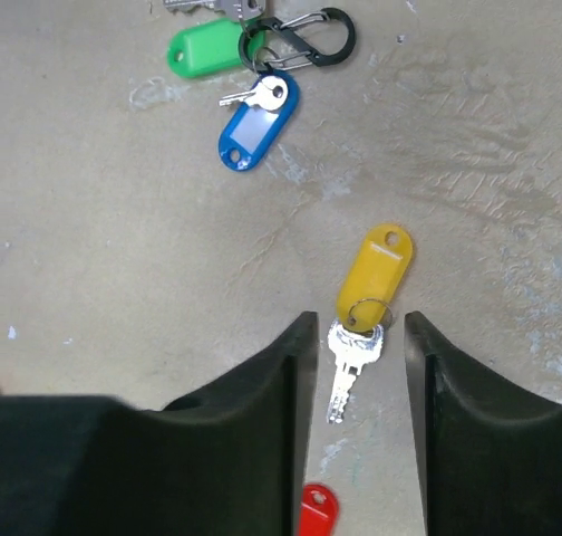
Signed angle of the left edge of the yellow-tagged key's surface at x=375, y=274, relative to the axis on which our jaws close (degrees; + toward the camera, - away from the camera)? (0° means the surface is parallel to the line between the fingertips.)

-15

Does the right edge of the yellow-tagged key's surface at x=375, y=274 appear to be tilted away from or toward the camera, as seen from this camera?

Toward.

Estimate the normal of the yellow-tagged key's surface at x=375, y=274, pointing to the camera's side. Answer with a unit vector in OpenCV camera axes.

(-0.44, -0.06, -0.89)

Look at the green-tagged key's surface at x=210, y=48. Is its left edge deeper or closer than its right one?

Deeper.

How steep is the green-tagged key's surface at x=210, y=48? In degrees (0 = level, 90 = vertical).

2°.

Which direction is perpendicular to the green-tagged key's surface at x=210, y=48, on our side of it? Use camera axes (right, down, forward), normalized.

(-0.42, 0.04, -0.91)

